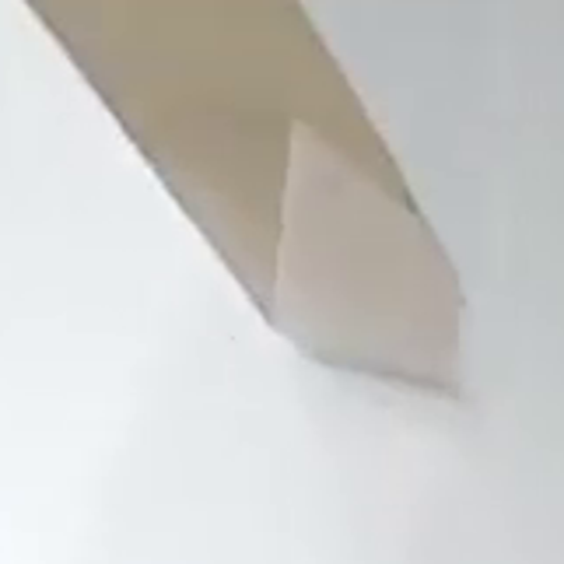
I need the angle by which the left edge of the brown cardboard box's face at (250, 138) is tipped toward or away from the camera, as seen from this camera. 3° toward
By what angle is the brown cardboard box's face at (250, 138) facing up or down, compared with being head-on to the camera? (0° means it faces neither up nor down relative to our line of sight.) 56° down
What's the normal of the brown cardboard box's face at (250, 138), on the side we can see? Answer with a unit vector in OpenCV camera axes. (0.03, 0.85, -0.52)
